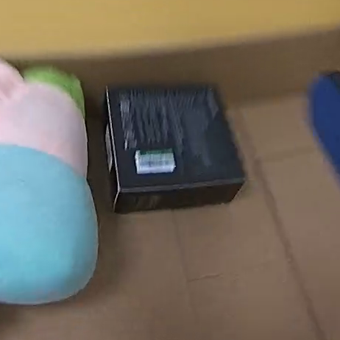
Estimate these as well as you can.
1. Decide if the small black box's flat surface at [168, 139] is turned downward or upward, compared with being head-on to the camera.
Up.
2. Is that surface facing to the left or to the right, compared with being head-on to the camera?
Right.
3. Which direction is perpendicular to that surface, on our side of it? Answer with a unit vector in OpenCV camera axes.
x=0.21, y=-0.46, z=-0.86
